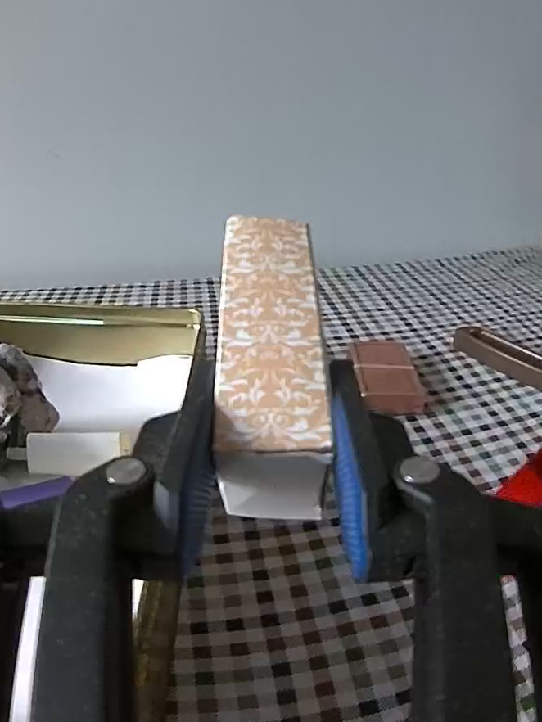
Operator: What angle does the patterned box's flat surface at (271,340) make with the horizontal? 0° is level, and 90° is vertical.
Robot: 24 deg
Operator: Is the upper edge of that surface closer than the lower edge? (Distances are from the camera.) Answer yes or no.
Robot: No
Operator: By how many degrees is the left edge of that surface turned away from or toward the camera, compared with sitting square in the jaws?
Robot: 2 deg toward the camera
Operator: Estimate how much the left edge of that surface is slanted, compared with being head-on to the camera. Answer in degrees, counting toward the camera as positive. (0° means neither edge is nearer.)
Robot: 3
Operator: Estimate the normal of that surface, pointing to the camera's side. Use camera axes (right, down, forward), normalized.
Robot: (0.05, -0.60, -0.80)
